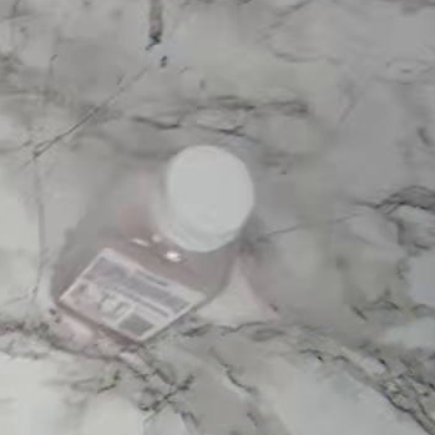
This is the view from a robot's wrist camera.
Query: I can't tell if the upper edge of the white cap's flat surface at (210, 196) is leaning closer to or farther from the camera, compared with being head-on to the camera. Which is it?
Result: Farther.
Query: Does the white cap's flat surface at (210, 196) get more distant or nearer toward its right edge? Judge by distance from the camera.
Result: More distant.
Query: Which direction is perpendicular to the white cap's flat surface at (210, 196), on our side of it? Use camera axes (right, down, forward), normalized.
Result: [0.36, -0.43, -0.83]
